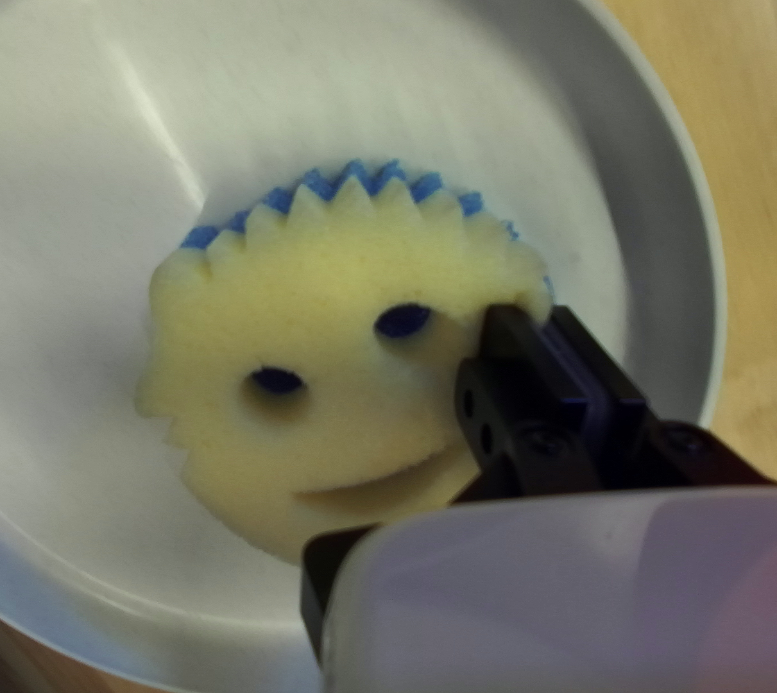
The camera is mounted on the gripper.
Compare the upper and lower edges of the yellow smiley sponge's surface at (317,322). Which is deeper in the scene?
The lower edge.

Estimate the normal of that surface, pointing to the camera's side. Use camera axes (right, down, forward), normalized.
x=0.06, y=0.44, z=-0.90

